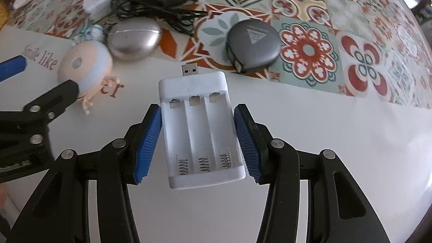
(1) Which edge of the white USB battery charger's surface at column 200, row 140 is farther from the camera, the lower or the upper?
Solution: upper
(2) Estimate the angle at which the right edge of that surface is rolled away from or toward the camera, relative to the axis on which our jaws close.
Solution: 2° toward
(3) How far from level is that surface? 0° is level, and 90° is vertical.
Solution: 5°
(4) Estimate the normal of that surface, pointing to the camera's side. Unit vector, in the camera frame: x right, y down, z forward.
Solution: x=0.06, y=-0.34, z=-0.94
